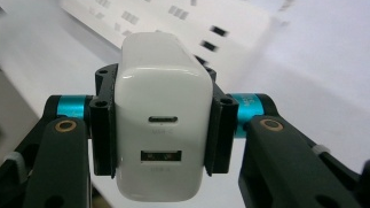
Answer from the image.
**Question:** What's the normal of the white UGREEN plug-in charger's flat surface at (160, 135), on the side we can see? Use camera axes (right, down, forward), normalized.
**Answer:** [0.20, 0.42, -0.89]

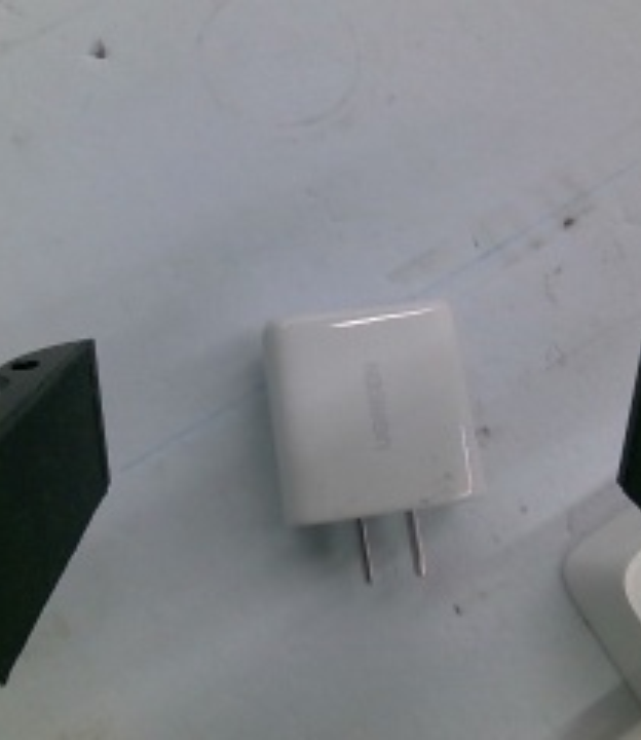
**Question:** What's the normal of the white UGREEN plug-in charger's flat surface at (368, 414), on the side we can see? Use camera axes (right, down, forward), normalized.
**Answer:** [0.05, -0.21, -0.98]

